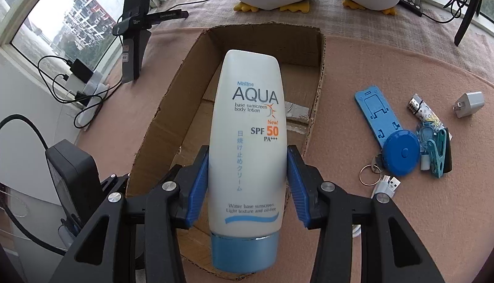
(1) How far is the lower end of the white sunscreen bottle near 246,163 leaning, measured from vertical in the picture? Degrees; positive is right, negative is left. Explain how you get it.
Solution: Ends: lower 243,274; upper 249,49
Result: -1
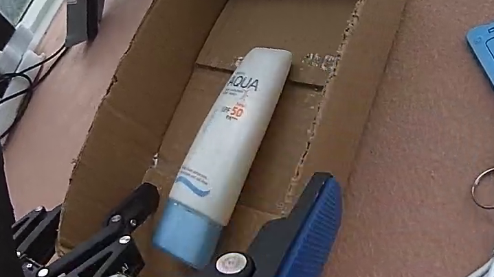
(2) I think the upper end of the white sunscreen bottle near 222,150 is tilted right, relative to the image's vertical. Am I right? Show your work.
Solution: Ends: upper 275,43; lower 178,260
Result: yes
